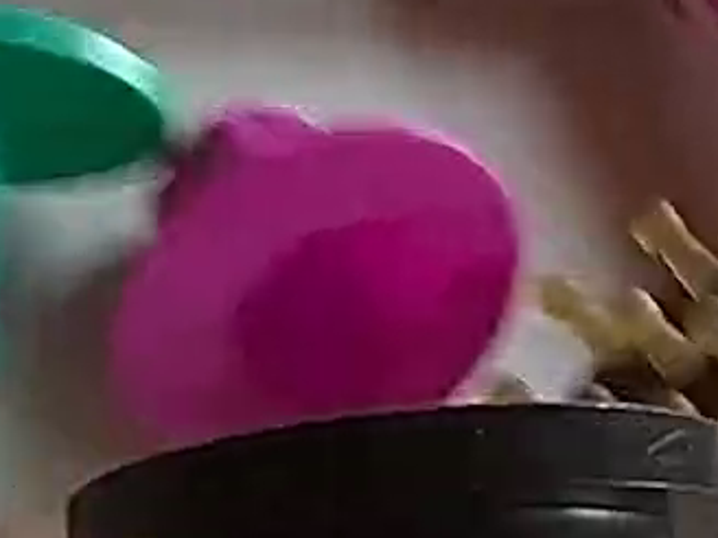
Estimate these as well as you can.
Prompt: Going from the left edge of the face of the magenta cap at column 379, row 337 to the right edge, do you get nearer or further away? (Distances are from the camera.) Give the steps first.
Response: Normal (right, down, forward): x=0.38, y=0.50, z=-0.78
Result: Further away.

